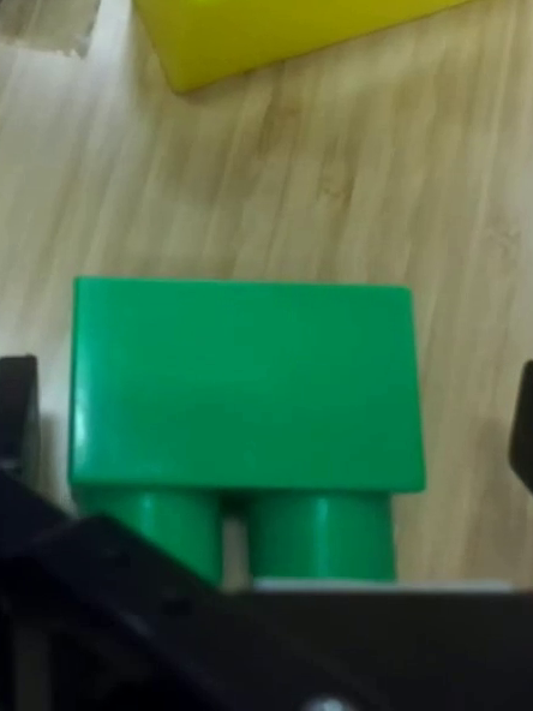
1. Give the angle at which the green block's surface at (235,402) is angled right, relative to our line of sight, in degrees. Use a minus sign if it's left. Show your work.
Normal (right, down, forward): x=0.16, y=-0.20, z=-0.97
Result: 7
